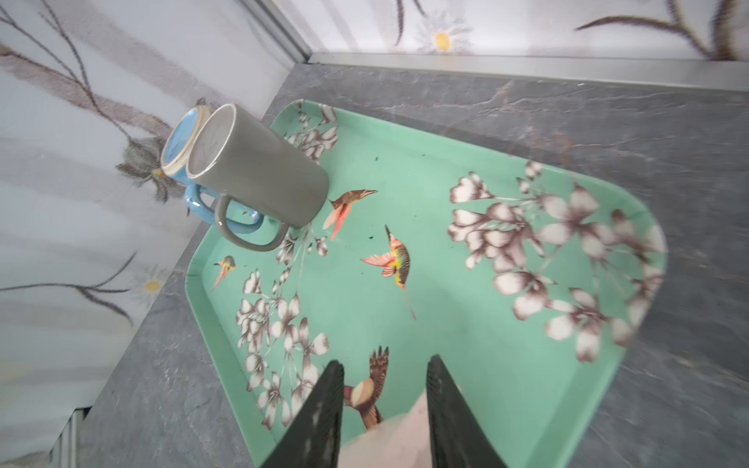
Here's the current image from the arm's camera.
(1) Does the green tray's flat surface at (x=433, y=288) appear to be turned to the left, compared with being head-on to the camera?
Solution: yep
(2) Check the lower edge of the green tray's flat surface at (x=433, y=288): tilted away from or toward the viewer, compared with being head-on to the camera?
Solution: toward
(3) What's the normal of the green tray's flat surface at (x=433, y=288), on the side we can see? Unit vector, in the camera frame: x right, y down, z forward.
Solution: (-0.53, -0.31, -0.79)
